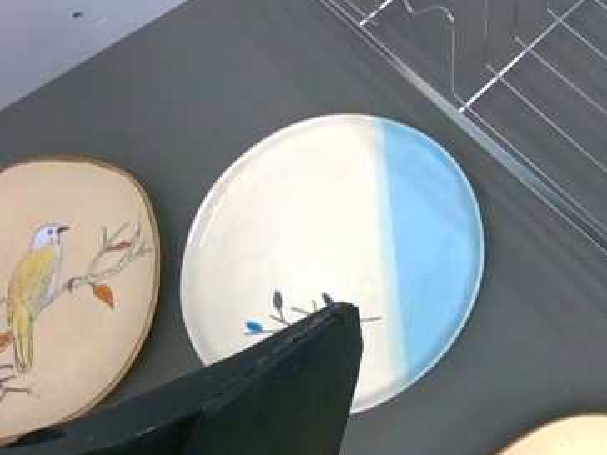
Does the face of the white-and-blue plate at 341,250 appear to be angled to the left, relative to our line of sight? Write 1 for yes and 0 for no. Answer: 1
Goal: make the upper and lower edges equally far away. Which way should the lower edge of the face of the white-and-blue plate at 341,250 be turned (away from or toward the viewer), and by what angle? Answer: turn it 18 deg away from the viewer
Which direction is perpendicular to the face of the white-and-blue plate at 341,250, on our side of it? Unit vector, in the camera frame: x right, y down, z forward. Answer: [-0.41, -0.32, -0.86]
